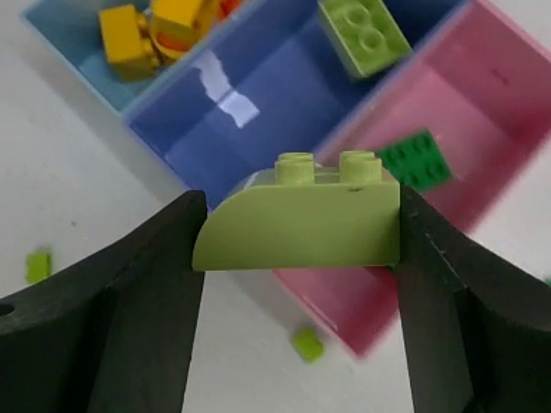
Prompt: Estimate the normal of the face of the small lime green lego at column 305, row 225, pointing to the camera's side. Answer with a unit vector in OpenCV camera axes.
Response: [-0.03, 0.23, -0.97]

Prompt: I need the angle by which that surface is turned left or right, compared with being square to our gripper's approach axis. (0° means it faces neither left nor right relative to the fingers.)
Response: 4° right.

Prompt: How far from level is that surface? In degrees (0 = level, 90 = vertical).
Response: 21°.

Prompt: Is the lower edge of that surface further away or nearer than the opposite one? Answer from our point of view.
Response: Further away.

